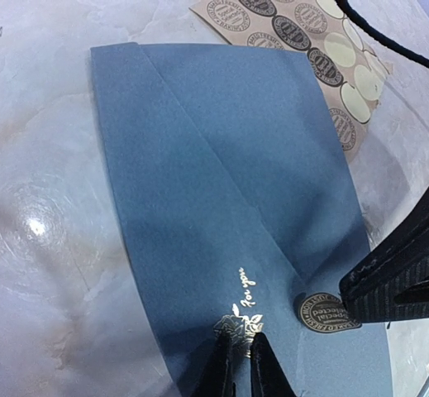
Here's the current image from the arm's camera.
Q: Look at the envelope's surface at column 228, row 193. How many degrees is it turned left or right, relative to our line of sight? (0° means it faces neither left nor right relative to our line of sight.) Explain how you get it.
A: Normal (right, down, forward): (0.38, -0.19, -0.90)
Result: Right by 26°.
